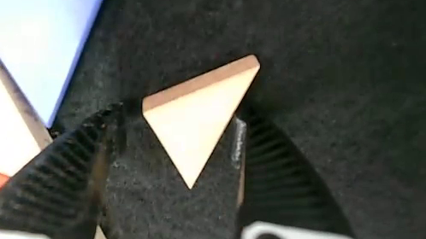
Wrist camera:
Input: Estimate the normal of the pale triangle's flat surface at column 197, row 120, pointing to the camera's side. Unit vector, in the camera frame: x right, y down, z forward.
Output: (0.12, 0.63, -0.77)
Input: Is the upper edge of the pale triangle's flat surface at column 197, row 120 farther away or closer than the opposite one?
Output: Closer.
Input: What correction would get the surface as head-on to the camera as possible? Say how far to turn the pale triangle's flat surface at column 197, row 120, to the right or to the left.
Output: Turn it 6° left.
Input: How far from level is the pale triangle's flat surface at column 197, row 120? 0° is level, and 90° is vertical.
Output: 2°.
